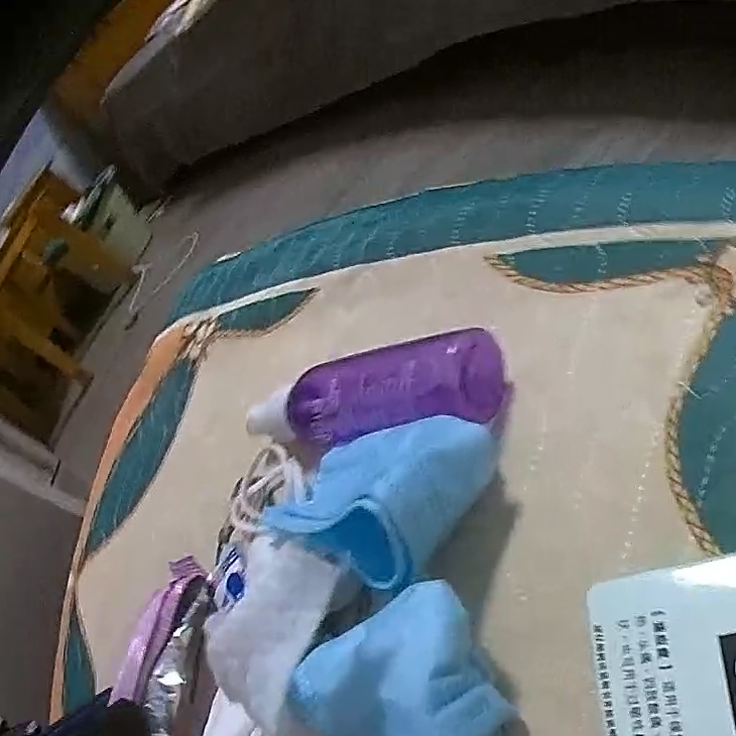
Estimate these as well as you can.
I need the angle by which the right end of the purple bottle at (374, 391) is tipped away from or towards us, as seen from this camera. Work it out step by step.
Ends: right (506, 363); left (247, 429)
Axis, left to right (right, down, forward): [0.73, -0.15, -0.66]
Result: towards us by 44°
